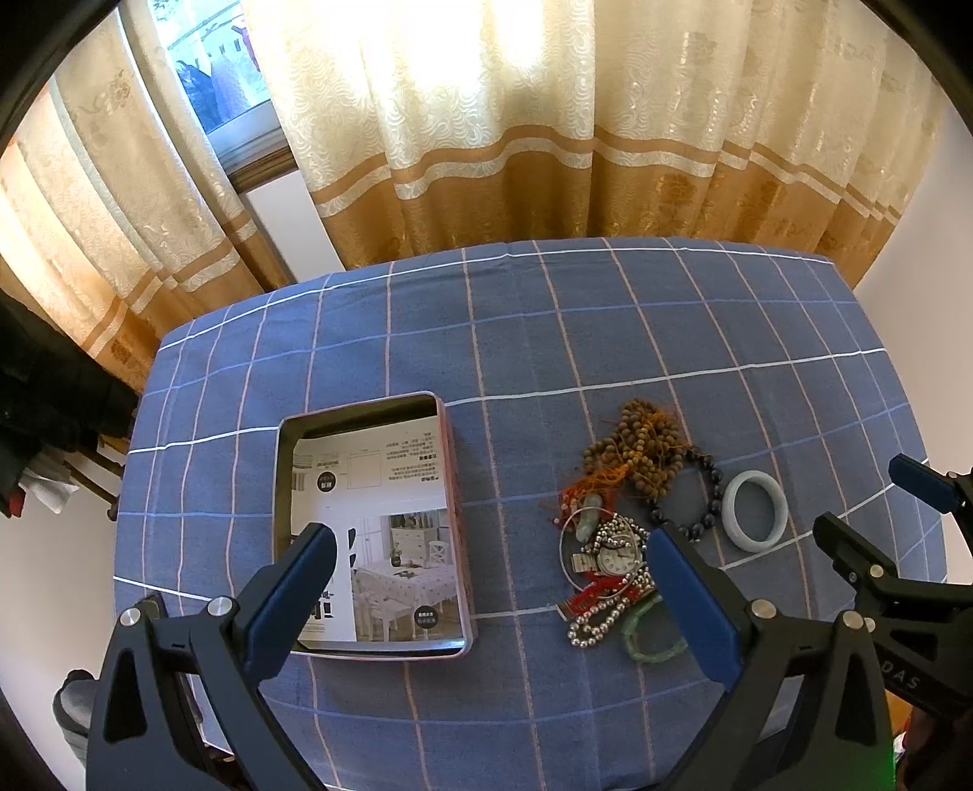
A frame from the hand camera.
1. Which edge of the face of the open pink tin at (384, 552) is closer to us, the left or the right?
The right edge.
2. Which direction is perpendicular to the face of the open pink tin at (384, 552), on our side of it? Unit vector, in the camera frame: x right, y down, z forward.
x=-0.08, y=-0.48, z=-0.87
